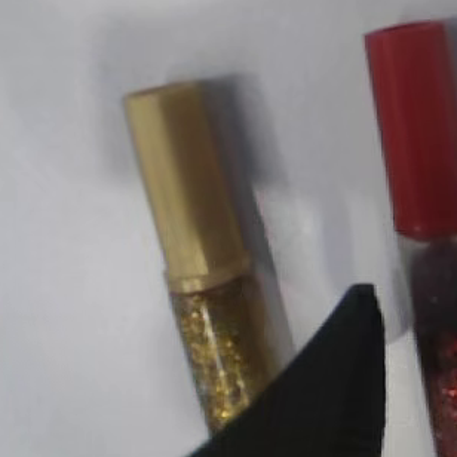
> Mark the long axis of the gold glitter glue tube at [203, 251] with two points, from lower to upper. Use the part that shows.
[241, 423] and [166, 85]
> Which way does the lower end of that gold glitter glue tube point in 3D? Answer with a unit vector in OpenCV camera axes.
(0.21, 0.95, 0.24)
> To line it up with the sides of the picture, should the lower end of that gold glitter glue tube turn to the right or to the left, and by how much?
Turn it 12° to the left
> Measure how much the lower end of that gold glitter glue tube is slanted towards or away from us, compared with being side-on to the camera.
16° away from us
